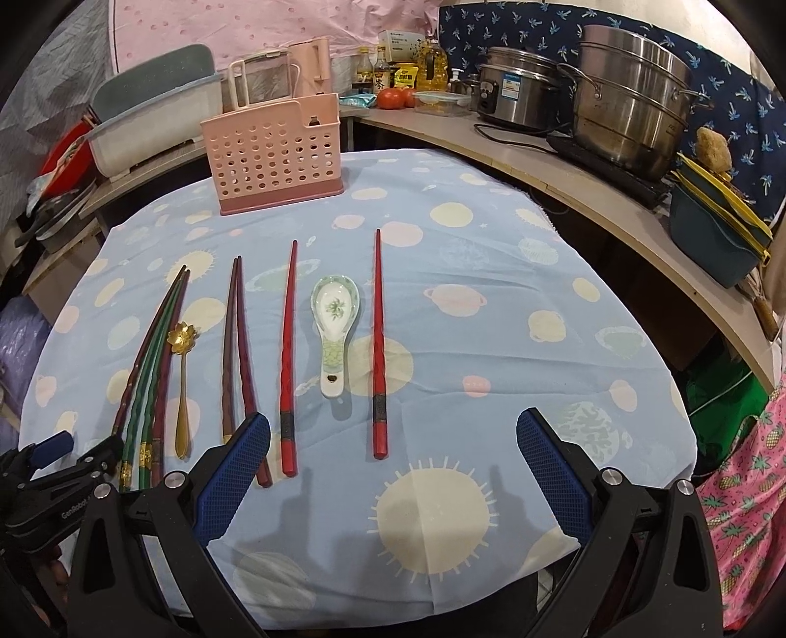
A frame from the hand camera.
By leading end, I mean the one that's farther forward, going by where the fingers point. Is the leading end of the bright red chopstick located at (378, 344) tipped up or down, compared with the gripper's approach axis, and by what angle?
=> 33° up
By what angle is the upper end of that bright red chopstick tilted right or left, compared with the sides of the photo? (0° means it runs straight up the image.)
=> 1° left
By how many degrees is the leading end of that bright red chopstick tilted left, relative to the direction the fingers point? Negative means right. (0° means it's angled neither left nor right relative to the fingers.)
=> 3
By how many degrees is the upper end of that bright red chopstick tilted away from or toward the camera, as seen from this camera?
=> 47° away from the camera
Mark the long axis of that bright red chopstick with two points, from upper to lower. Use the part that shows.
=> (378, 228) and (380, 459)
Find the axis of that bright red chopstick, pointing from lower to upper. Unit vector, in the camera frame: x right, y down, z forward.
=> [-0.04, -0.71, 0.70]
